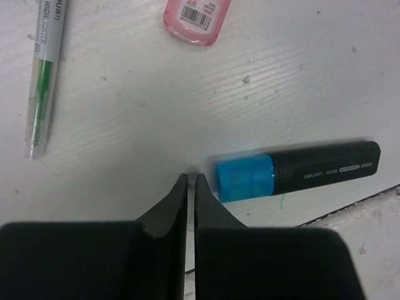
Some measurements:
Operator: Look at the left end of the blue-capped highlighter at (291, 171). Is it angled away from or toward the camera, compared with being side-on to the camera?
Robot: Toward the camera
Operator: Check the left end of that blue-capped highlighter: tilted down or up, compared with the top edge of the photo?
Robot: Down
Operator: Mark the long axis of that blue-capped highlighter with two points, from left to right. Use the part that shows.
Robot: (216, 185) and (381, 155)
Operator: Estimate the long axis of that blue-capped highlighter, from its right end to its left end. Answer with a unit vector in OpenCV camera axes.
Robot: x=-0.98, y=0.16, z=-0.10
